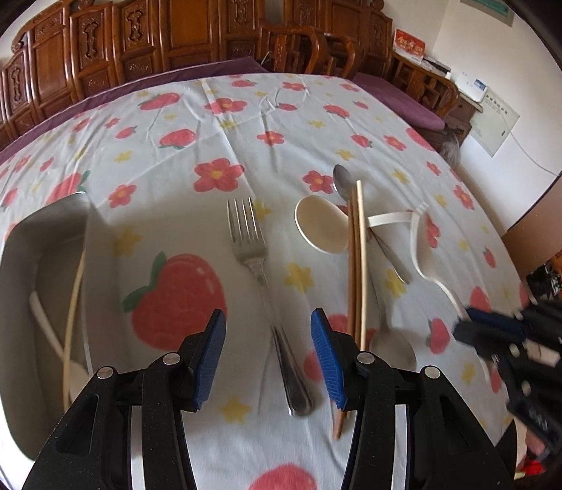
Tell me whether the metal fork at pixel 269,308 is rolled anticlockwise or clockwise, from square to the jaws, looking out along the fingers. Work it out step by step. Ends: upper 235,199; lower 306,415
Axis, lower to upper (right, down, forward): (-0.32, -0.83, 0.46)
Fingers: (-0.06, -0.22, 0.97)
Result: Anticlockwise.
